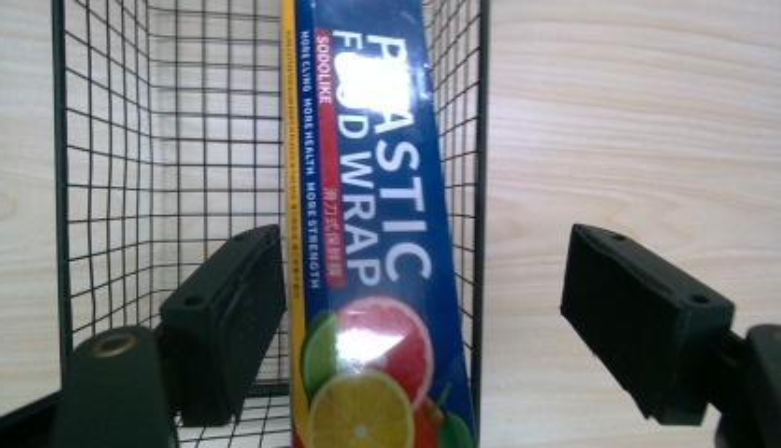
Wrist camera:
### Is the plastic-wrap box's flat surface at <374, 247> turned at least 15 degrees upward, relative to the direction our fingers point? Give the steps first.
Normal (right, down, forward): [0.24, -0.23, -0.94]
Fingers: [-0.01, -0.30, 0.95]
Result: Yes.

